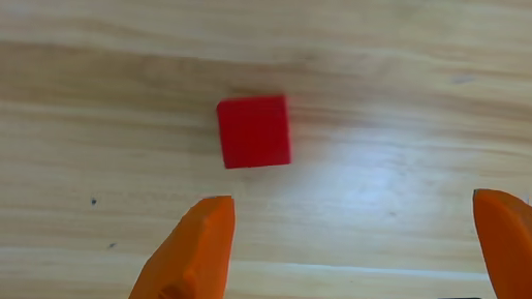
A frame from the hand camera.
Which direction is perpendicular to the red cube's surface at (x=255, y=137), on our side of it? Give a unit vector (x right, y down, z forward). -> x=-0.10, y=0.22, z=-0.97
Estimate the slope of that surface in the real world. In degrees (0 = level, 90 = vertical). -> 3 degrees
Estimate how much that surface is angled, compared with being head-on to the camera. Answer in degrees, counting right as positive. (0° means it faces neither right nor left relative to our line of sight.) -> -7
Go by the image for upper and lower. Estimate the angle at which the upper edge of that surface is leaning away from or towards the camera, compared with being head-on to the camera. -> 11 degrees towards the camera
